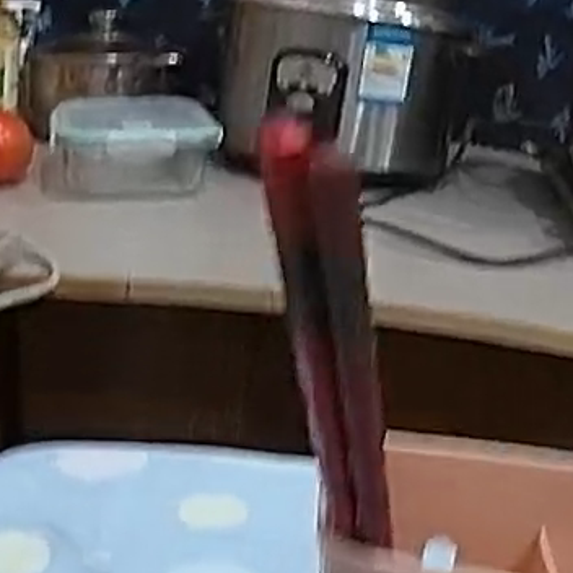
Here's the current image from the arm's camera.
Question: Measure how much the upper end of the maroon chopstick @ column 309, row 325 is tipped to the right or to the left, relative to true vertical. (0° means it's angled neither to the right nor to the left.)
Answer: 12° left

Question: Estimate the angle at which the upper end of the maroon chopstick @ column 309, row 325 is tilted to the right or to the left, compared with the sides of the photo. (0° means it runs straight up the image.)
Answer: 10° left

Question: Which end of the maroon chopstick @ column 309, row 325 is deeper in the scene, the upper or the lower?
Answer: lower

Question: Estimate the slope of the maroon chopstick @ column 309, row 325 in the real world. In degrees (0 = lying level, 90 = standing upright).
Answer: 69°

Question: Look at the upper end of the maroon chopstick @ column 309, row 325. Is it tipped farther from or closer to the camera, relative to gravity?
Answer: closer

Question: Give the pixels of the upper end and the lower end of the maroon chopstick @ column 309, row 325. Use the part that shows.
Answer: column 273, row 115 and column 345, row 538

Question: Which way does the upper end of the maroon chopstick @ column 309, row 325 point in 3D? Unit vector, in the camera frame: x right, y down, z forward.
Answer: x=-0.15, y=-0.81, z=-0.57

